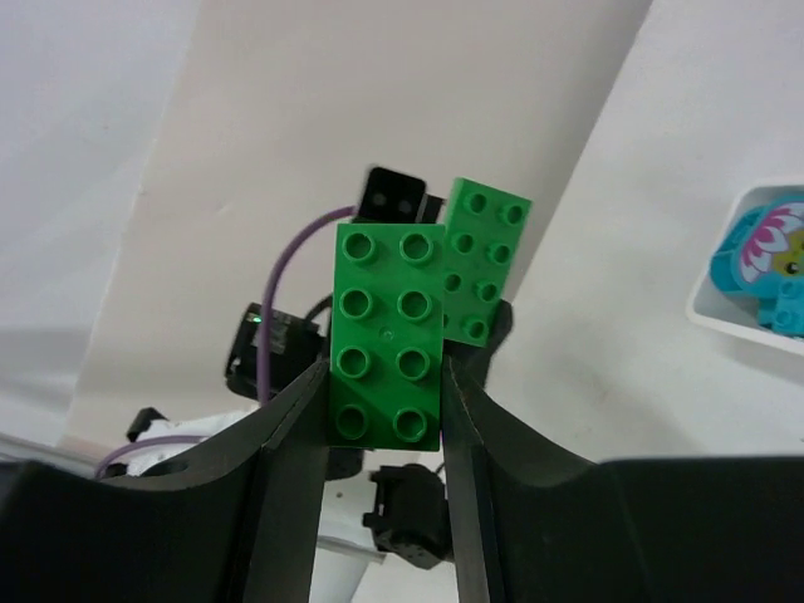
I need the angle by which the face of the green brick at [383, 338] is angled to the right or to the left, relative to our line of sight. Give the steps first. Normal (right, down, forward): x=-0.05, y=-0.07, z=-1.00
Result: Left by 5 degrees
